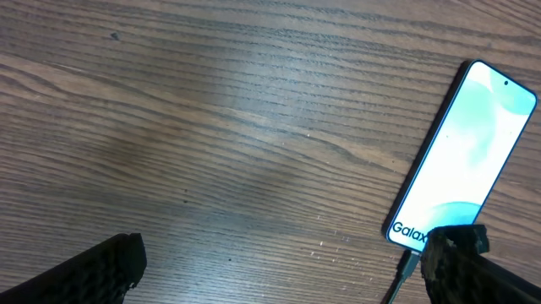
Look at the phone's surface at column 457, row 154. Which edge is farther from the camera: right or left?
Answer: the right edge
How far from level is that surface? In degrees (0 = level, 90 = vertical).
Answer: 1 degree
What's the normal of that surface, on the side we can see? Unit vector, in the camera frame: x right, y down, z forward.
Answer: [0.16, 0.17, -0.97]
